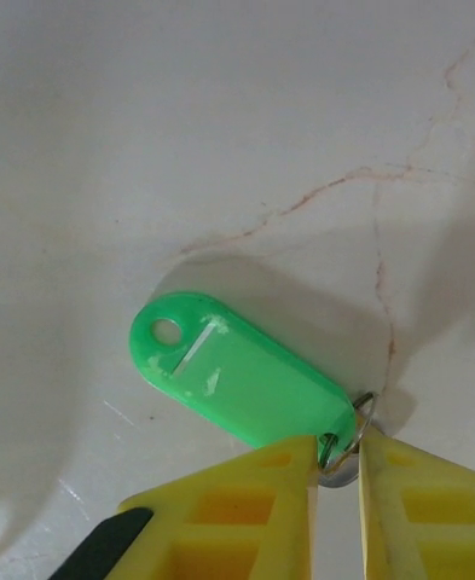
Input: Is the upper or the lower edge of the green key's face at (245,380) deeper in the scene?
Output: lower
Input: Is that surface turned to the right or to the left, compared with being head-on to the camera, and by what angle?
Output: 8 degrees left
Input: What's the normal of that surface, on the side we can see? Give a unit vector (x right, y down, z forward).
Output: x=-0.14, y=0.30, z=-0.94
